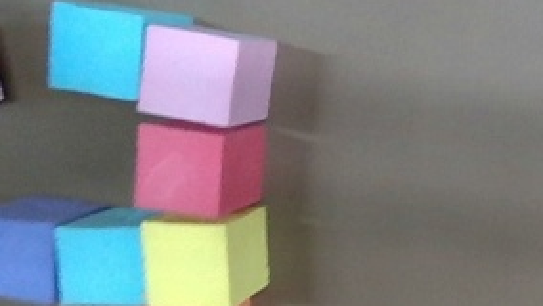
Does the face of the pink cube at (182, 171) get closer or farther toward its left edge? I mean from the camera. Farther
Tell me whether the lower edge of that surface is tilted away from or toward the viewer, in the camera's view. Away
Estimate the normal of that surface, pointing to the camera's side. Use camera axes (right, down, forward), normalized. x=-0.44, y=0.18, z=-0.88
